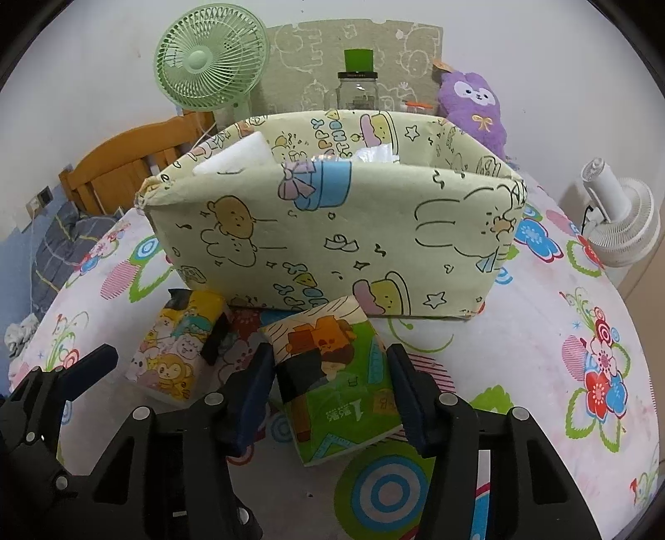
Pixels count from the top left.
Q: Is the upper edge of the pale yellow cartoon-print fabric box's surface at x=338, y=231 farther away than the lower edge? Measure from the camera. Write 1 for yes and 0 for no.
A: 0
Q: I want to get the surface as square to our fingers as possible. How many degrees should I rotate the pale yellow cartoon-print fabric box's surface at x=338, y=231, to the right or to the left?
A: turn it 6 deg right
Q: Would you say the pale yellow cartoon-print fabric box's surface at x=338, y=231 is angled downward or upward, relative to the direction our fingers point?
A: down
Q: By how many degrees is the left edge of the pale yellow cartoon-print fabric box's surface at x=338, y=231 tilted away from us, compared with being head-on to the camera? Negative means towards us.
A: 4
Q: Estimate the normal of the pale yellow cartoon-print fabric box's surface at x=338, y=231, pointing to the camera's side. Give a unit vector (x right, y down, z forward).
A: [-0.08, 0.71, -0.70]
